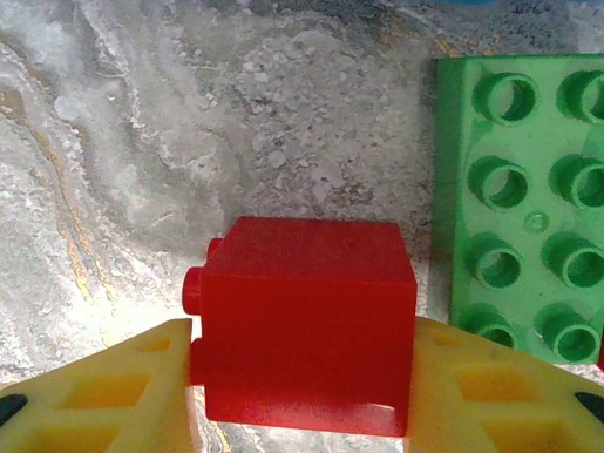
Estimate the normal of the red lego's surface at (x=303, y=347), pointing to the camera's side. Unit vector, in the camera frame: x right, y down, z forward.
[-0.07, 0.28, -0.96]
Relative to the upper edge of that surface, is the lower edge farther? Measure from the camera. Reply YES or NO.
YES
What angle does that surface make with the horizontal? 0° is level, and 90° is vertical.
4°
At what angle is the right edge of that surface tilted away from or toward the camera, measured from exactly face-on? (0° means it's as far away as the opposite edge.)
5° toward the camera
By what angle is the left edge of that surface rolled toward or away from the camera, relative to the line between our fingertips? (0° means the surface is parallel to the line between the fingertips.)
5° away from the camera
